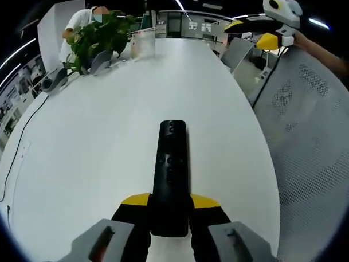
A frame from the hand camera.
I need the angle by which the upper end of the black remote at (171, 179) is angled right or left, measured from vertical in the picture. right by 1°
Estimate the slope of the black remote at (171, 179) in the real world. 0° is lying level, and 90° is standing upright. 1°
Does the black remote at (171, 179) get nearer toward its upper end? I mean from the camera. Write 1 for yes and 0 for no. 0
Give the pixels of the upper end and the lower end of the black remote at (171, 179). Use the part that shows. (172, 120) and (170, 236)
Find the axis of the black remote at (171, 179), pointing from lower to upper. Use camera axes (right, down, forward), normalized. x=0.00, y=-0.77, z=0.64
